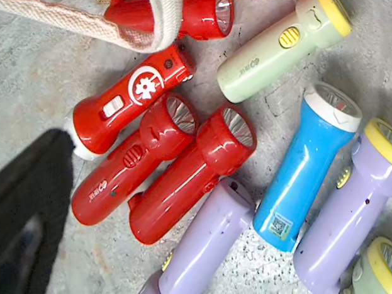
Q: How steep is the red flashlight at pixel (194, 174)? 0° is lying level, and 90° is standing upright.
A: 4°
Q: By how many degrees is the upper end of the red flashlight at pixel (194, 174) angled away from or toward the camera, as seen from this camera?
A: toward by 32°
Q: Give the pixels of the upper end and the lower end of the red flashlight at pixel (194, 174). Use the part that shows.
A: (247, 121) and (134, 235)
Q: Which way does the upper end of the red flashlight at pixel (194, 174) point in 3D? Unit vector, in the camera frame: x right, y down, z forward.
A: x=0.67, y=-0.56, z=-0.49
